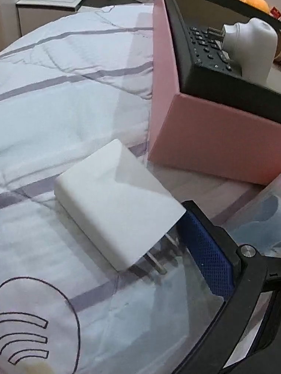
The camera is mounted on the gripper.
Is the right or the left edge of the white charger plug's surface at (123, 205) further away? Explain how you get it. Normal (right, down, forward): x=0.28, y=-0.40, z=-0.87
Result: right
